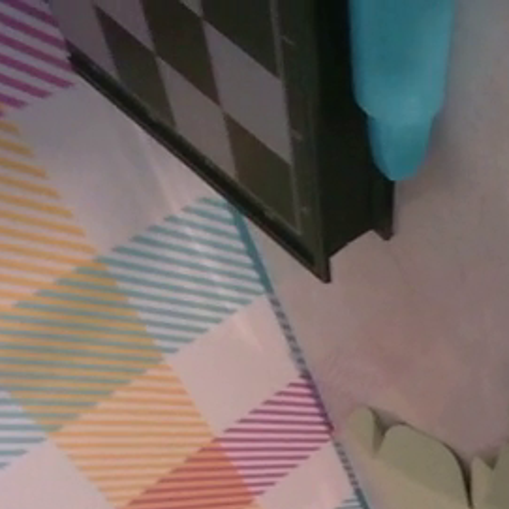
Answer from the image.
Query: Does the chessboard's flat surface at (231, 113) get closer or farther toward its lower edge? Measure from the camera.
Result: farther
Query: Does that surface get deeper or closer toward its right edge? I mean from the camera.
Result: closer
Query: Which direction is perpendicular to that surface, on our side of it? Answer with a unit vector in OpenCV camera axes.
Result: (-0.77, 0.54, -0.35)
